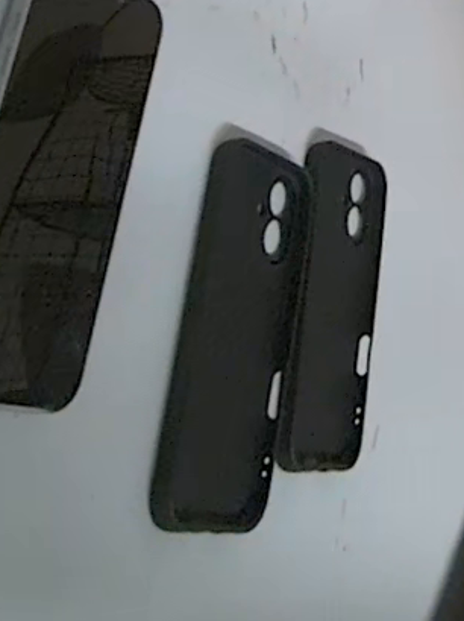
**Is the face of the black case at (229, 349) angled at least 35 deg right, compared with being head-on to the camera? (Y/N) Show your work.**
Normal (right, down, forward): (0.84, -0.03, -0.55)
Result: Y

